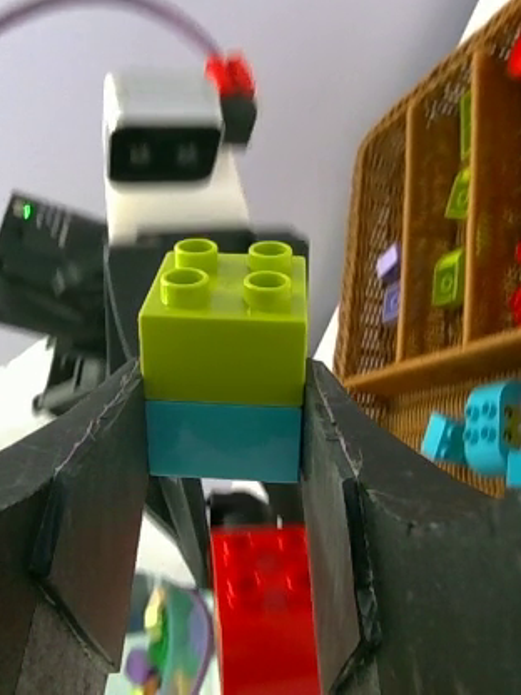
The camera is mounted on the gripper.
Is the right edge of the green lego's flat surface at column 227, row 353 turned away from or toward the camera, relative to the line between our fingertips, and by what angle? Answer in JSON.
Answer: {"direction": "toward", "degrees": 2}
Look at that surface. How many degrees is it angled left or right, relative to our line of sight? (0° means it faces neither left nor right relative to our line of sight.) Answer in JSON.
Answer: {"direction": "left", "degrees": 5}
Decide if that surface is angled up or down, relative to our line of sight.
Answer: Down
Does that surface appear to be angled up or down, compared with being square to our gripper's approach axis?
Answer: Up
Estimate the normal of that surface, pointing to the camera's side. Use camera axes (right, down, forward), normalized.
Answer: x=-0.04, y=0.43, z=-0.90
